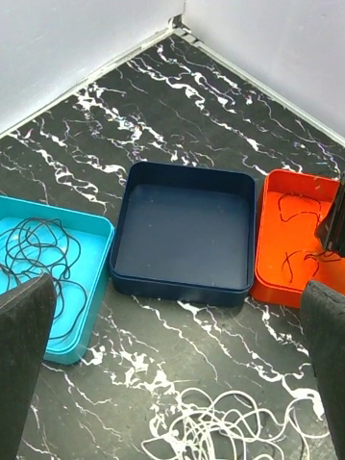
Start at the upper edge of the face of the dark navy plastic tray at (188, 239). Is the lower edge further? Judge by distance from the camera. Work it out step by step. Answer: Normal (right, down, forward): [0.03, -0.49, -0.87]
Result: no
